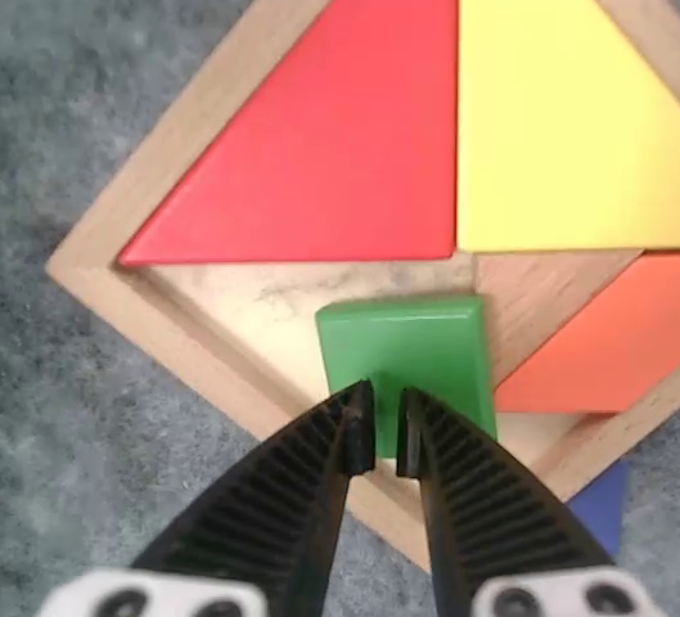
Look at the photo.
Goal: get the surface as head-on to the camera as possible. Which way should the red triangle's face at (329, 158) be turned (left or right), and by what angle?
Turn it 7° right
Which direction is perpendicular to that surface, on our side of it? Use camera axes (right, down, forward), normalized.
(-0.10, 0.29, -0.95)
